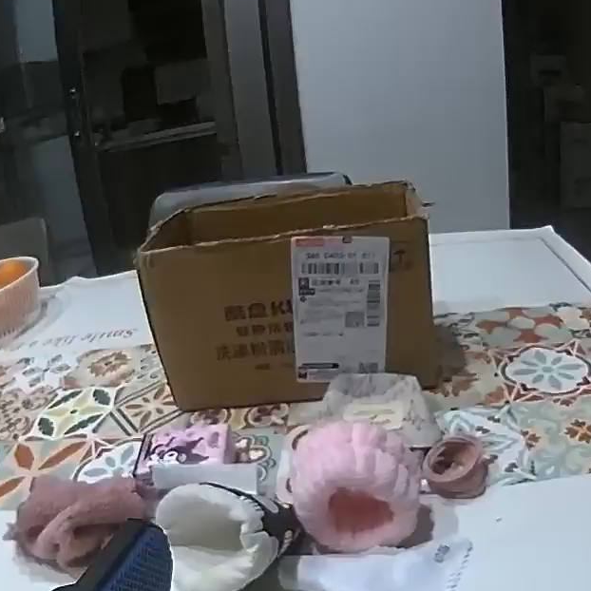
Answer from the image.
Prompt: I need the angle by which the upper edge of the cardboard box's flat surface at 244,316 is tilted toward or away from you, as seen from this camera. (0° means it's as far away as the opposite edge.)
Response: toward by 26°

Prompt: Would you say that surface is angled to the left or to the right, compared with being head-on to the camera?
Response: left

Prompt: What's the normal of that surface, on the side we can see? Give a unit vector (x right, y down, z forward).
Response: x=-0.09, y=0.40, z=-0.91

